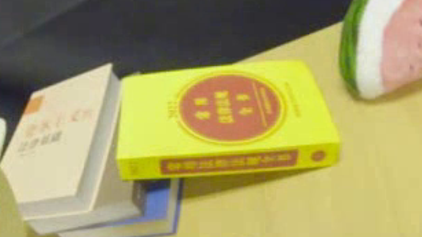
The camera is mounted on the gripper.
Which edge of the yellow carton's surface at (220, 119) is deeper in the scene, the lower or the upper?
the upper edge
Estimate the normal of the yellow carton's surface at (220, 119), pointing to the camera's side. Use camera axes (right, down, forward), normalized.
[-0.04, -0.74, -0.67]
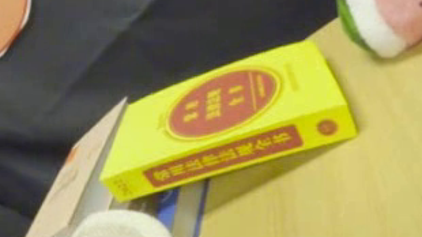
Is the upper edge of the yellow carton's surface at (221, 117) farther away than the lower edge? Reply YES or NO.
YES
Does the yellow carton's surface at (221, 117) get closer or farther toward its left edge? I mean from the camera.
farther
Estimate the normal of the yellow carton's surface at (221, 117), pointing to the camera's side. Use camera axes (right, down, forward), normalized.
[-0.45, -0.76, -0.47]
